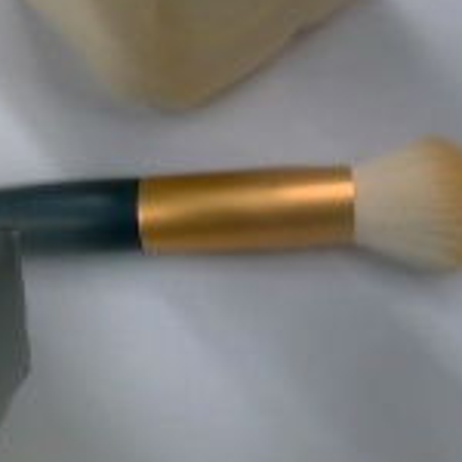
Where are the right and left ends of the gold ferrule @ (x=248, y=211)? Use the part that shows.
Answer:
(x=354, y=204) and (x=141, y=217)
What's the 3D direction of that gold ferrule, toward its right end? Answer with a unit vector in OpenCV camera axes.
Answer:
x=0.99, y=-0.06, z=-0.11
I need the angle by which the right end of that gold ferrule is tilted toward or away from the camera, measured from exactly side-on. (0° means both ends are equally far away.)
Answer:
5 degrees toward.
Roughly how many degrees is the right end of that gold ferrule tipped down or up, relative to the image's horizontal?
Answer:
4 degrees up.
